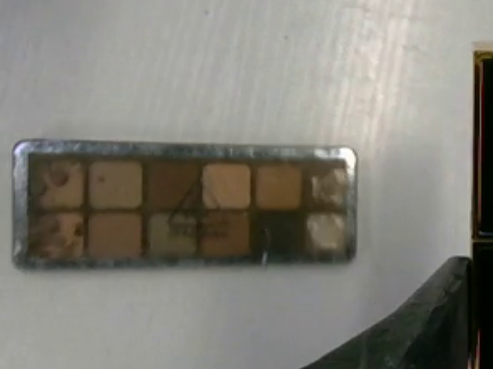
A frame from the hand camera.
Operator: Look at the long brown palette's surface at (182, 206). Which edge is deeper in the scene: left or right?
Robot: left
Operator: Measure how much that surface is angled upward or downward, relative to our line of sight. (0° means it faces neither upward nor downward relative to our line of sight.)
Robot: 0 degrees
